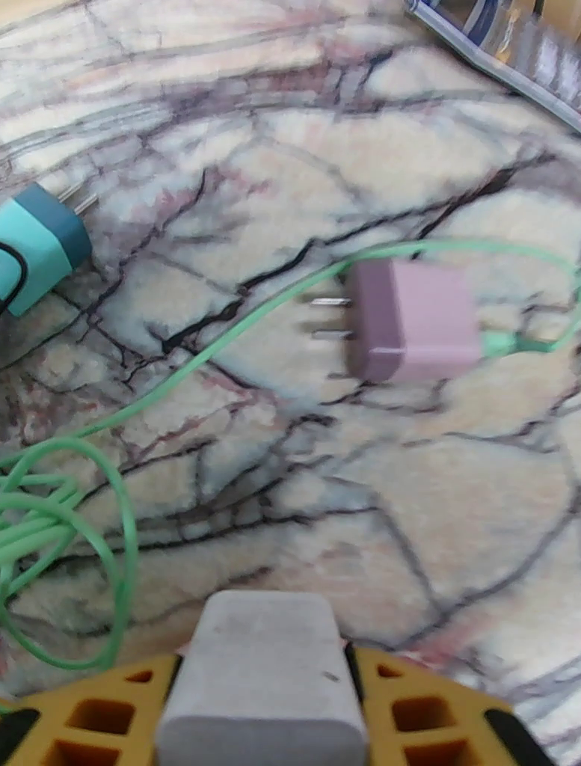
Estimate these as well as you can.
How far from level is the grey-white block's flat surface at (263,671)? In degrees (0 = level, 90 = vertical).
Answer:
77 deg.
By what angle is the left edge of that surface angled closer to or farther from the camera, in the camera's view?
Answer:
2 deg closer to the camera.
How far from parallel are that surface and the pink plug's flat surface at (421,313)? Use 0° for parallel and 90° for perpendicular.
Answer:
78 deg.
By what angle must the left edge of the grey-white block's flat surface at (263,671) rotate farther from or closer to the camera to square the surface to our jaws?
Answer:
Turn it 1 deg farther from the camera.
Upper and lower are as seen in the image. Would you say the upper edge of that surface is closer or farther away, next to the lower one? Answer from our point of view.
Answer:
Farther away.
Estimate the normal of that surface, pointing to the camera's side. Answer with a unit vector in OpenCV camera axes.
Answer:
(0.01, -0.99, 0.10)
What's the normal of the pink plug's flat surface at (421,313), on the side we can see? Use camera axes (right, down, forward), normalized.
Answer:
(0.10, -0.31, -0.94)
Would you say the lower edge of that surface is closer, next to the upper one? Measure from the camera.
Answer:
Yes.
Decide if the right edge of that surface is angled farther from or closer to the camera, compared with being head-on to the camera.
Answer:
Farther from the camera.
